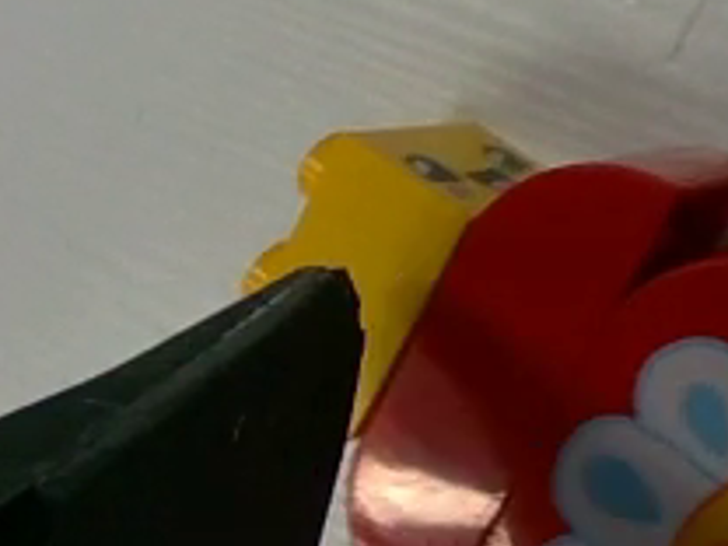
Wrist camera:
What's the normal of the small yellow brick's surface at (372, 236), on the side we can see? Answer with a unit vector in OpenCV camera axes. [-0.53, 0.06, -0.85]
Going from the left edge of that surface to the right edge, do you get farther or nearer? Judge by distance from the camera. nearer
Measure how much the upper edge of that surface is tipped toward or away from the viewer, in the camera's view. toward the viewer by 3°
